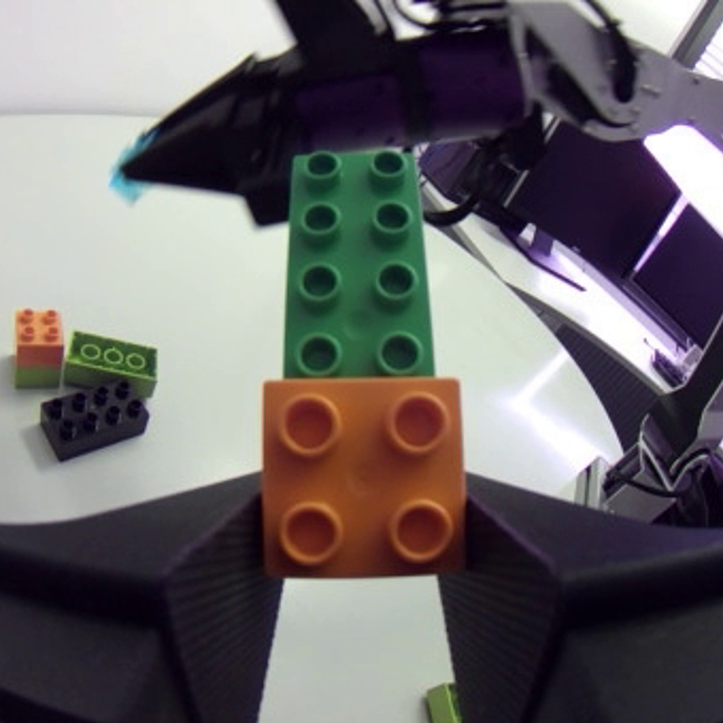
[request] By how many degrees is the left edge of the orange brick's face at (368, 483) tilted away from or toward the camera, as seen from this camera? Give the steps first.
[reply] Normal (right, down, forward): [0.03, -0.16, -0.99]
Result: Toward the camera by 3°.
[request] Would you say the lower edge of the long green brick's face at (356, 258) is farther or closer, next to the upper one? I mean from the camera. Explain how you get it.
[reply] Normal (right, down, forward): [0.04, -0.22, -0.97]
Result: Closer.
